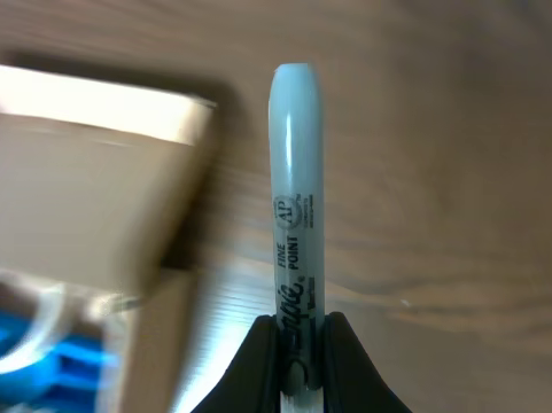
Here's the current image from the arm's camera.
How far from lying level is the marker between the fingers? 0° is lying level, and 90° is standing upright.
8 degrees
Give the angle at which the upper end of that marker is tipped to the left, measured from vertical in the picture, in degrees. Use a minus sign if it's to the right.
1
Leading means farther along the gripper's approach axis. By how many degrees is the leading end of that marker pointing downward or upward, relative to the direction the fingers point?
up by 75 degrees
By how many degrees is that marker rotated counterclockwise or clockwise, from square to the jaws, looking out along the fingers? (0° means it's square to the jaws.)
CCW by 1 degree
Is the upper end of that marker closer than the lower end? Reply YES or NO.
YES
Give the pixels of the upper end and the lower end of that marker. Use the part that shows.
[296, 63] and [301, 397]
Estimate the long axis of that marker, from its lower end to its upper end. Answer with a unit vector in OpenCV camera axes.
[-0.03, -0.98, -0.17]
